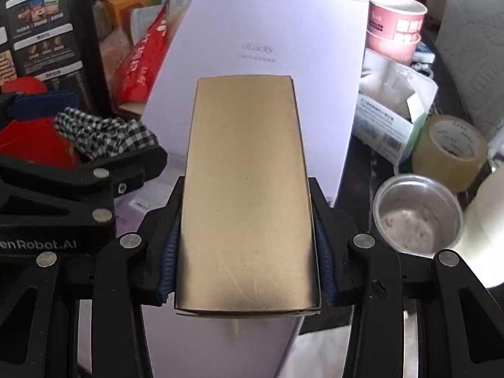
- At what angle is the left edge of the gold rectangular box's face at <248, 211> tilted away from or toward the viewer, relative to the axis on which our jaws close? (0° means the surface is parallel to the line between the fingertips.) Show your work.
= Normal (right, down, forward): [-0.01, -0.40, -0.92]
Line between the fingertips: [1.00, 0.00, 0.02]
Result: 1 degree away.
